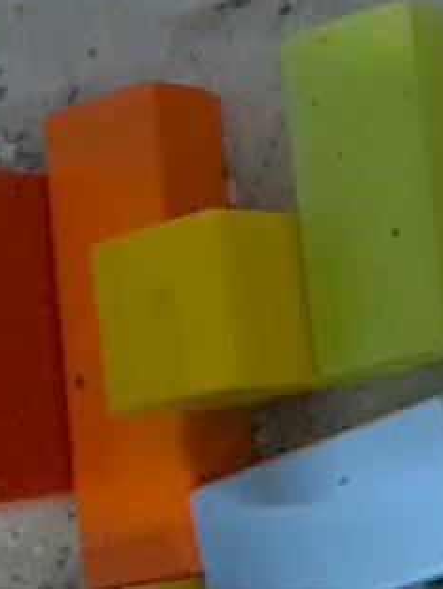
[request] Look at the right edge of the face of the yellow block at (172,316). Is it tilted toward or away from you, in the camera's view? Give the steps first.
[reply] Normal (right, down, forward): x=-0.74, y=-0.01, z=-0.67
Result: Toward me.
